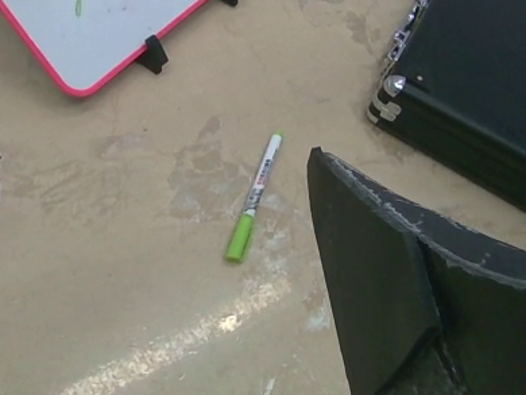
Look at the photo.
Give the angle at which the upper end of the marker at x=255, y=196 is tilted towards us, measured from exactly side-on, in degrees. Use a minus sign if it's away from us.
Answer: -36
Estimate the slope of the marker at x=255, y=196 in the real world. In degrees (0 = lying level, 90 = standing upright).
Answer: 2 degrees
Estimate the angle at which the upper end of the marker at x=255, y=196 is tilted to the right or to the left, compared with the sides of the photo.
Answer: to the right by 19 degrees
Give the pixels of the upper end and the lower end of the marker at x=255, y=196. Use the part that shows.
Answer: x=277, y=132 and x=232, y=262
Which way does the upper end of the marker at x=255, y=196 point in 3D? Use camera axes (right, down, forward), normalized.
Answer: x=0.27, y=-0.76, z=0.59
